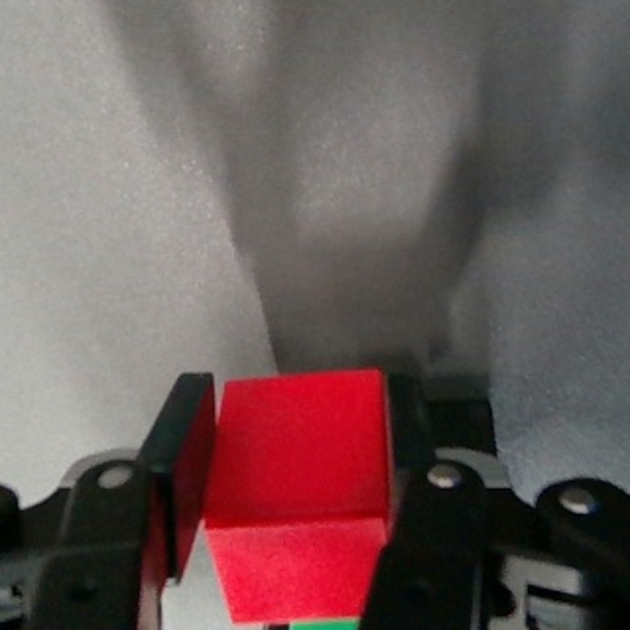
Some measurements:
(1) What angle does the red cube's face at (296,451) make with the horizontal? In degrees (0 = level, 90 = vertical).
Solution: 88 deg
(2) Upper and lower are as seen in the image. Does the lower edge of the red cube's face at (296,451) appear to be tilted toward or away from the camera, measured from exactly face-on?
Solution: Toward
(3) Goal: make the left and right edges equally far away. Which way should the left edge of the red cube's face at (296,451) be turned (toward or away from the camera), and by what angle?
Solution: Turn it 6 deg toward the camera
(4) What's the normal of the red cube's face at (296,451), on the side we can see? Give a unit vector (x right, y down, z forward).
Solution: x=-0.07, y=-0.71, z=-0.70
